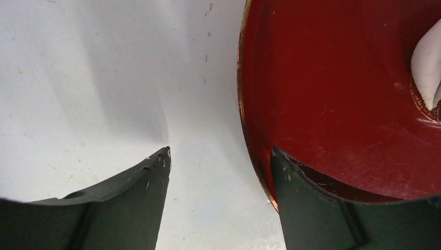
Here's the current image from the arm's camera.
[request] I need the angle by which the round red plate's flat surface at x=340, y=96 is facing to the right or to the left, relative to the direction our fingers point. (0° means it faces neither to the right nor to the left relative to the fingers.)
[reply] to the right by 1 degree
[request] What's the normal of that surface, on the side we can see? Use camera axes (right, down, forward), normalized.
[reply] x=0.01, y=0.18, z=-0.98
